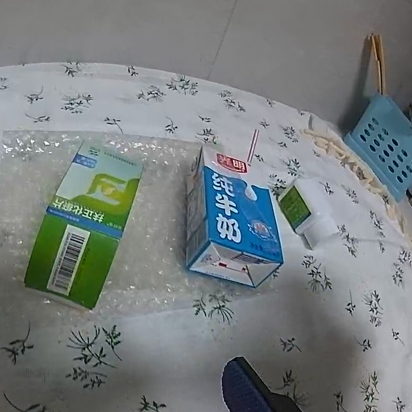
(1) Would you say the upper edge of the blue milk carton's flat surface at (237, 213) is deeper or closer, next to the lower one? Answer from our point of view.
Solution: Deeper.
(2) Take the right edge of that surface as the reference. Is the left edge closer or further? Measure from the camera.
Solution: Closer.
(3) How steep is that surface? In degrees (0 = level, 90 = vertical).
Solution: 4 degrees.
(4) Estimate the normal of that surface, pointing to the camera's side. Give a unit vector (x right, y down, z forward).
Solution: x=0.44, y=-0.64, z=-0.62
